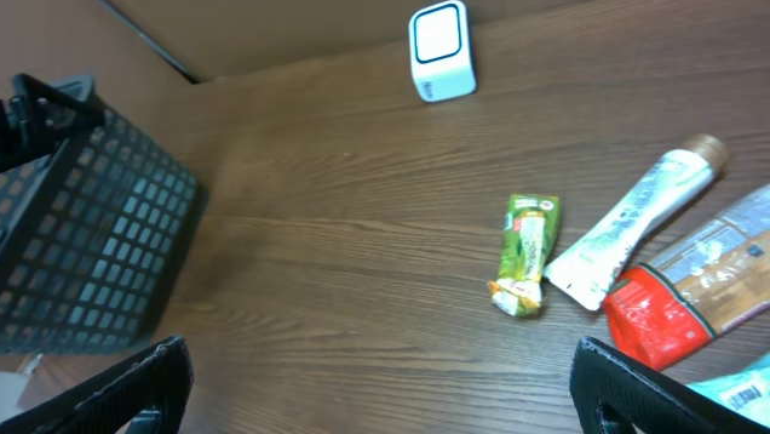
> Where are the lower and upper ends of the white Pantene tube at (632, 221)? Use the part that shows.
(562, 292) and (714, 138)
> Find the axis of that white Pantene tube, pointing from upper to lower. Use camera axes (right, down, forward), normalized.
(-0.68, 0.73, 0.08)
